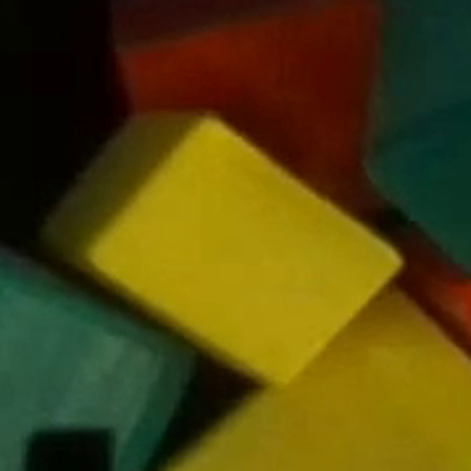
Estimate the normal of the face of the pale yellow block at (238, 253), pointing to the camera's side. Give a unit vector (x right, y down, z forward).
[0.11, 0.34, -0.93]
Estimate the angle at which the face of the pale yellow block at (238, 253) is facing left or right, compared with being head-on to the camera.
7 degrees right
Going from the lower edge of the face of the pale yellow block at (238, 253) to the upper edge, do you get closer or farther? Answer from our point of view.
closer
